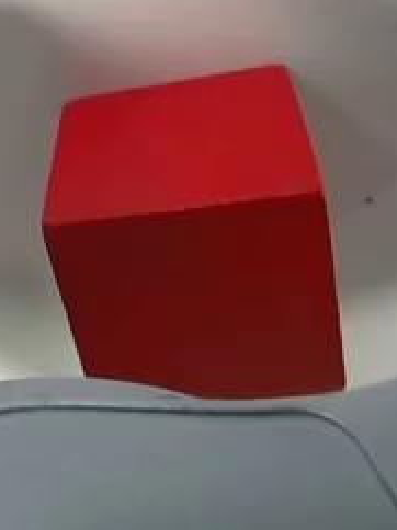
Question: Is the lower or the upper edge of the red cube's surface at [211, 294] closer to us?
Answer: Upper.

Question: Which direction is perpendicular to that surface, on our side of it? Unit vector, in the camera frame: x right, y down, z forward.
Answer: x=0.06, y=0.59, z=-0.81

